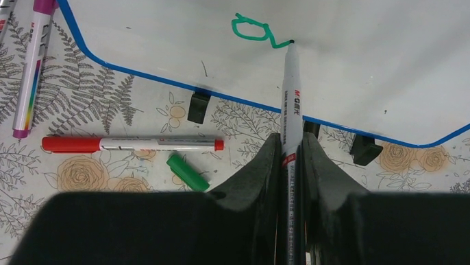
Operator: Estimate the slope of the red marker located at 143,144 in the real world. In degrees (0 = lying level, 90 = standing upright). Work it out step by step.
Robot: Ends: right 223,144; left 41,144
Axis, left to right (right, down, forward): [1.00, 0.01, -0.03]
Up: [-0.03, 0.25, -0.97]
Result: 0°.
